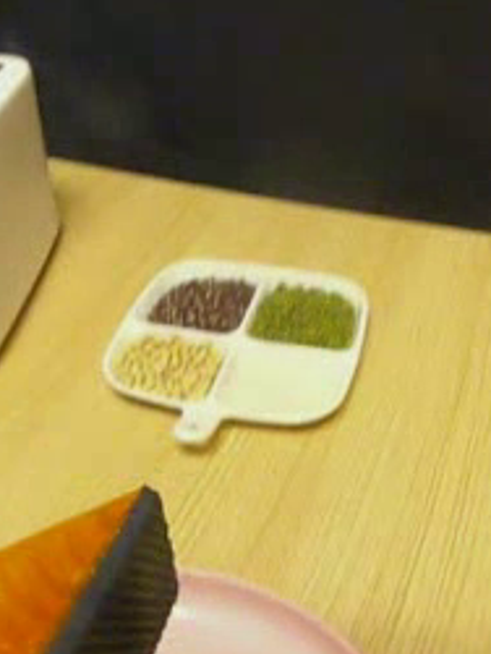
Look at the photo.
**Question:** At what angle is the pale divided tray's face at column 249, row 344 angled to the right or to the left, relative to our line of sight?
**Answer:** 3° left.

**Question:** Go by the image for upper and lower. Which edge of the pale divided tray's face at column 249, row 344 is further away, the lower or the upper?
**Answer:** Upper.

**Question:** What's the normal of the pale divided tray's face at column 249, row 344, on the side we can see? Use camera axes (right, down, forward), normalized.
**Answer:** (-0.04, -0.76, -0.65)

